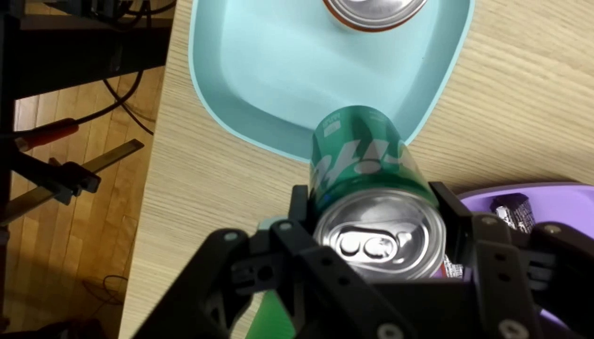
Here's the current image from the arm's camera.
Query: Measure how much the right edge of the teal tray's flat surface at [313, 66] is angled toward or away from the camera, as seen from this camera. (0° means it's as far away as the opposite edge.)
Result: Toward by 4 deg.
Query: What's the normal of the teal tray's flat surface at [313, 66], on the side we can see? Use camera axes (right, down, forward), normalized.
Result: x=-0.11, y=0.37, z=-0.92
